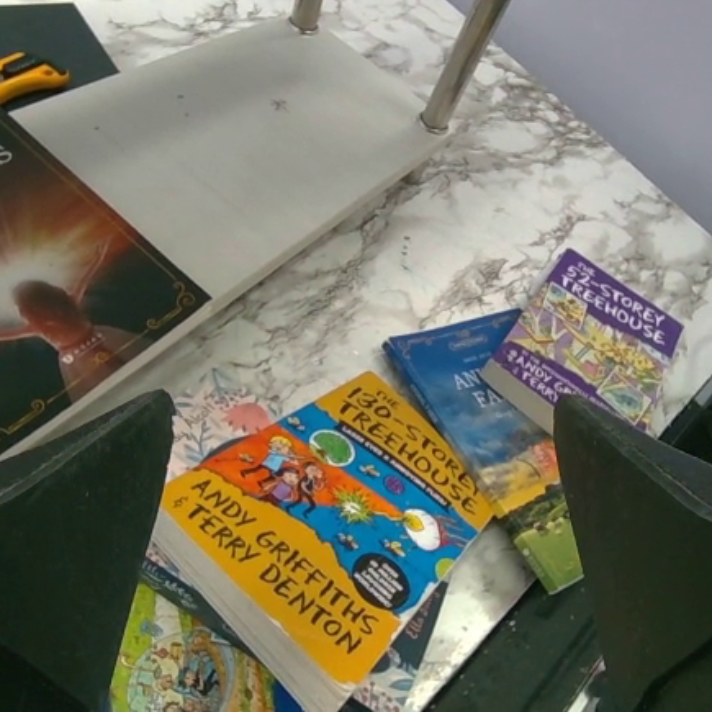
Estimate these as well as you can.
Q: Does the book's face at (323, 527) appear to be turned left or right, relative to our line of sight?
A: right
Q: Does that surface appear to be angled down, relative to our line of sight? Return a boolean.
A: false
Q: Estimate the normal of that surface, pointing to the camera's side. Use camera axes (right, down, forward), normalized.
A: [0.39, -0.75, -0.53]
